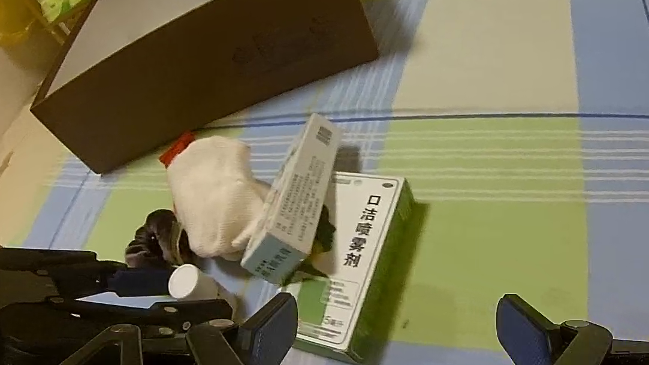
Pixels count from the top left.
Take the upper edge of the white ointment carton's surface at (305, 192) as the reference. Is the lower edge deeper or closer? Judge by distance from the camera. closer
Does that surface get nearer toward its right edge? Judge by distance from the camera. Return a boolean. false
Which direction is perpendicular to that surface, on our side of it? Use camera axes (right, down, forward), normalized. (0.50, -0.60, -0.62)
